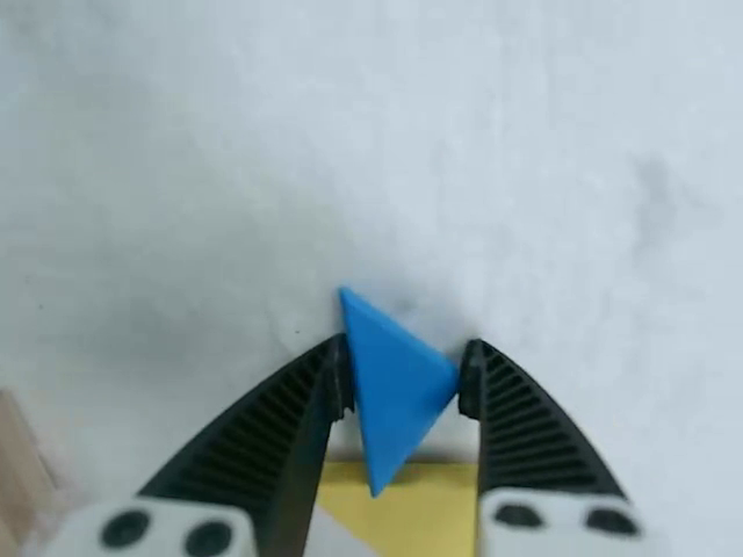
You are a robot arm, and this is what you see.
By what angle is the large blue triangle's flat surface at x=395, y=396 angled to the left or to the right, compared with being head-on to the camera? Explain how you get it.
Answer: Normal (right, down, forward): x=0.00, y=0.21, z=-0.98
Result: right by 3 degrees
